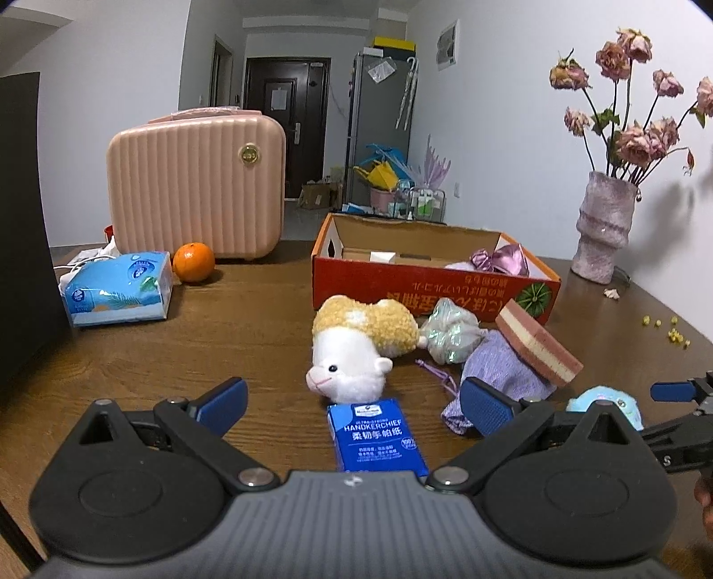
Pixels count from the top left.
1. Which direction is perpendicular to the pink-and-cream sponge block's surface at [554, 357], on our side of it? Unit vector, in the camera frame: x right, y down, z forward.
[-0.15, 0.20, -0.97]
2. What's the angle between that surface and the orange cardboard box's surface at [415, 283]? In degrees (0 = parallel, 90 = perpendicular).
18°
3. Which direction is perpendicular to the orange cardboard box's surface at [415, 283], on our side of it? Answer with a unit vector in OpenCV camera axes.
[-0.01, 0.47, -0.88]
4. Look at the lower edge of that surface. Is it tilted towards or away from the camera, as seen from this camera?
Away from the camera
